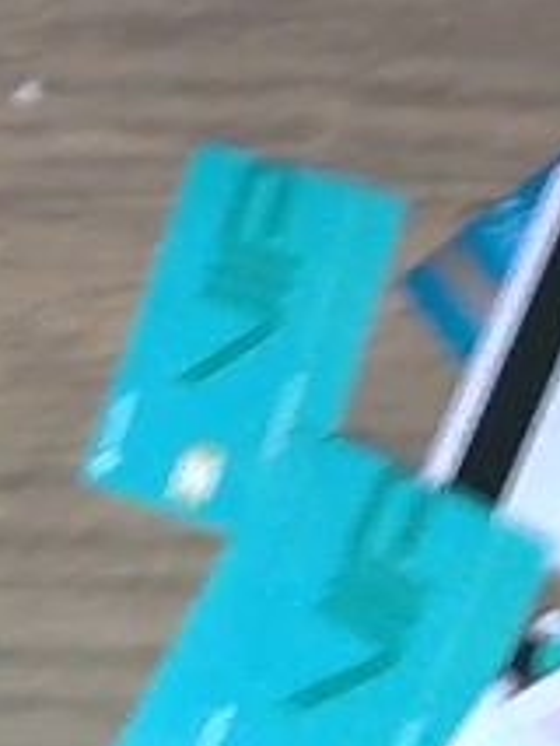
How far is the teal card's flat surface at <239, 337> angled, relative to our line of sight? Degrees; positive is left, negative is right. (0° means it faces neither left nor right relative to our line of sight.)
11
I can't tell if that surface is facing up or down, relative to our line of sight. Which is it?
Up.
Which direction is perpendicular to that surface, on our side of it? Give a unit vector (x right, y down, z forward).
x=-0.17, y=-0.15, z=-0.98
